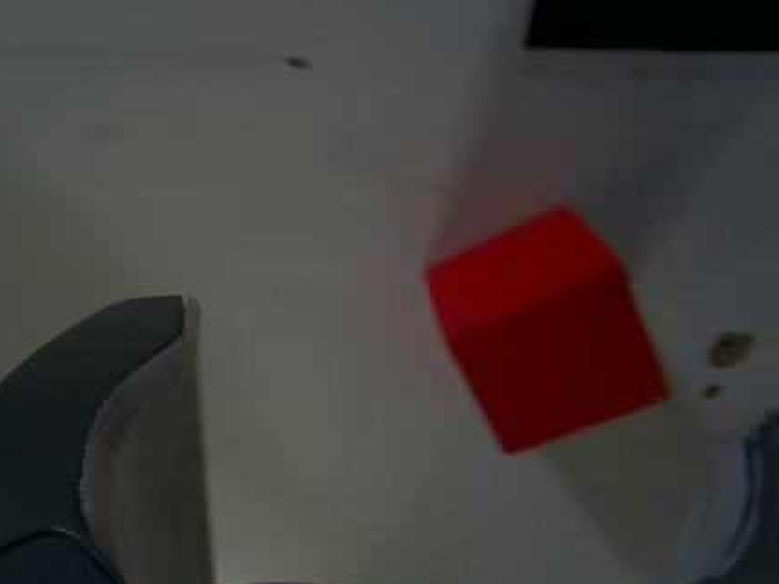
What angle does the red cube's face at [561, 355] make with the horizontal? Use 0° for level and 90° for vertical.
4°
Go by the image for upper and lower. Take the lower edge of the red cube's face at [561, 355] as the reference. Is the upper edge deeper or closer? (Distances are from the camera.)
closer
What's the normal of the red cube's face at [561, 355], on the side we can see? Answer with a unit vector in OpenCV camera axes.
[0.05, 0.41, -0.91]
